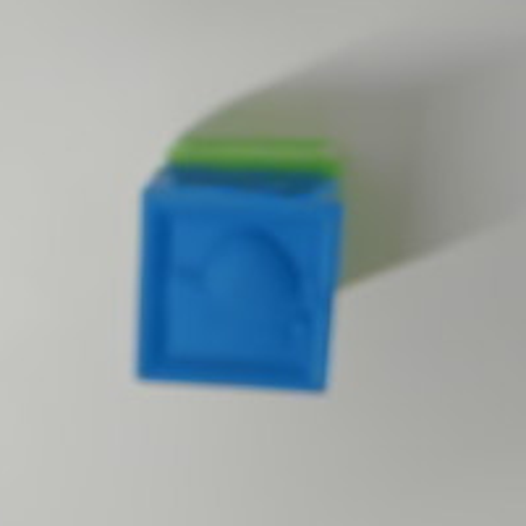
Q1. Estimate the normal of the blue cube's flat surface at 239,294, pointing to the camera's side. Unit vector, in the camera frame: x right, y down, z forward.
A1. x=-0.03, y=0.17, z=-0.99

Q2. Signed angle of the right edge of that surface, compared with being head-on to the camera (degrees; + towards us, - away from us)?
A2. 3

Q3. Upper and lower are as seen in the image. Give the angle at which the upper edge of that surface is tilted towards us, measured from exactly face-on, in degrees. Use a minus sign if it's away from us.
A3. 11

